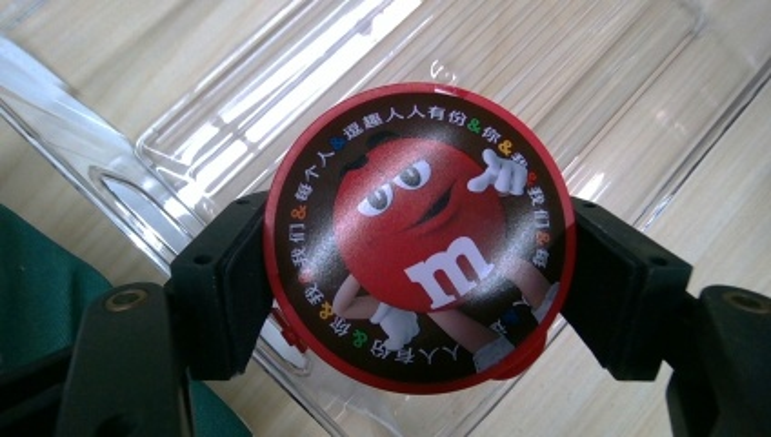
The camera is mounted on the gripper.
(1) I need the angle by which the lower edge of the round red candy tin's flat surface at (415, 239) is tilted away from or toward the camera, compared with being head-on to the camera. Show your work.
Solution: Normal (right, down, forward): [0.02, -0.09, -1.00]
Result: toward by 2°
